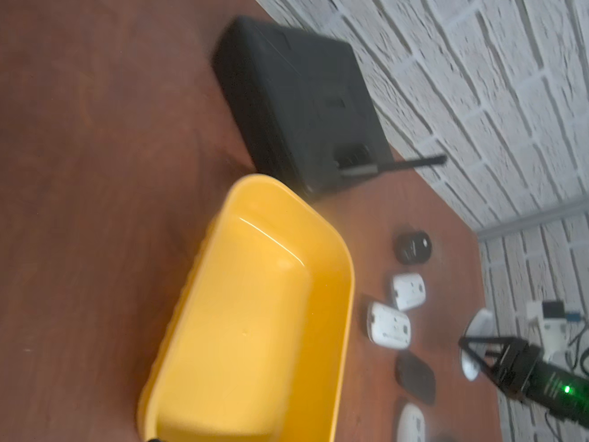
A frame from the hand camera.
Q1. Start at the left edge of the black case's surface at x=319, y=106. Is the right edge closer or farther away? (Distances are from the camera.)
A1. Farther away.

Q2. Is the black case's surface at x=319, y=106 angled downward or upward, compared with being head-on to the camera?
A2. Upward.

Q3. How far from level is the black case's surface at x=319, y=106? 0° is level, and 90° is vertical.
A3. 2°.

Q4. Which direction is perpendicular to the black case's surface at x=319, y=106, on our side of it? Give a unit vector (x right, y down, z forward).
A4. (0.68, -0.33, -0.66)

